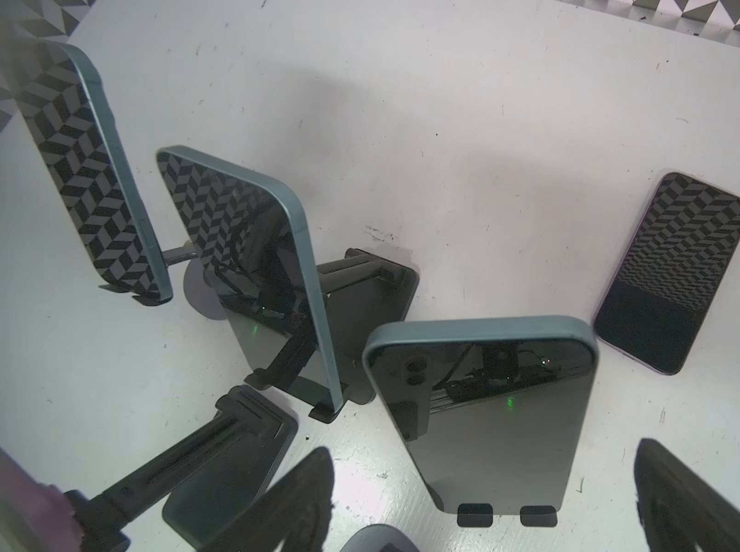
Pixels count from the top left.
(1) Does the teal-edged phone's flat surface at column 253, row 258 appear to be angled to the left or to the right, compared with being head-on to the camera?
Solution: left
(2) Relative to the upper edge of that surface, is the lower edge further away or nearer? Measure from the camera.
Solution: further away
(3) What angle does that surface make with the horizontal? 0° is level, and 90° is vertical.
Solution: 48 degrees
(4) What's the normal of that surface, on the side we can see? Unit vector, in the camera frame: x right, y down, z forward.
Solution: x=-0.57, y=0.51, z=-0.65
